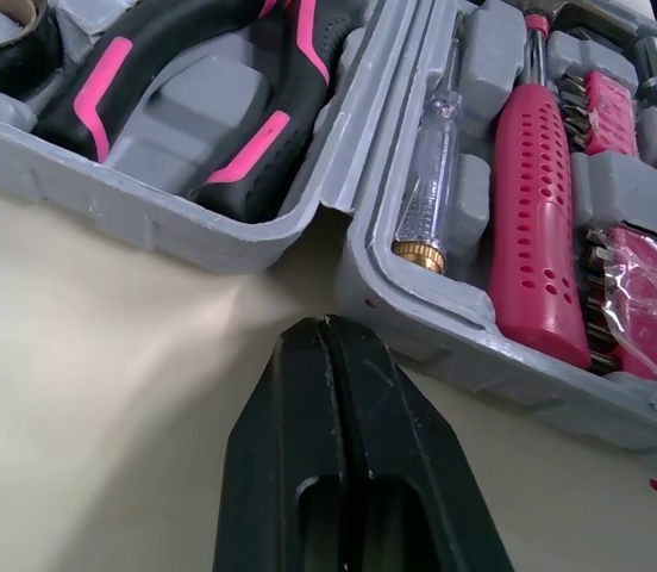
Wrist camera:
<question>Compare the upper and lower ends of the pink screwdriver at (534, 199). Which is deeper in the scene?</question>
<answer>the upper end</answer>
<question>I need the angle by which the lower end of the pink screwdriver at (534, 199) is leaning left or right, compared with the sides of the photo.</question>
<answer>1° right</answer>
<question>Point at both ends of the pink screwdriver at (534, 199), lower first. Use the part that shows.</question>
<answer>(536, 365) and (530, 15)</answer>
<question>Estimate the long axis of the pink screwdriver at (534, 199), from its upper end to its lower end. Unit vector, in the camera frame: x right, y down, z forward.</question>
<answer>x=-0.24, y=0.78, z=-0.59</answer>
